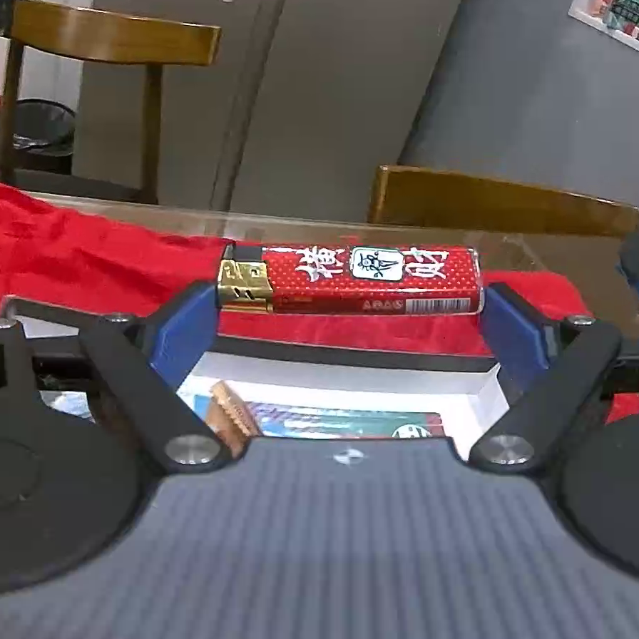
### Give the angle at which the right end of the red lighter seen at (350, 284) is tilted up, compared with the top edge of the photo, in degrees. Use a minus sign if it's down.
0

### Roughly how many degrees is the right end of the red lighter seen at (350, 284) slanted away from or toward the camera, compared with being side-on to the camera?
3 deg away from the camera

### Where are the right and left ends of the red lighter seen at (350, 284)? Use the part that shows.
(482, 281) and (217, 283)

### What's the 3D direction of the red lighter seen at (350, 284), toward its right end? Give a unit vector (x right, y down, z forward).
[1.00, 0.00, -0.01]

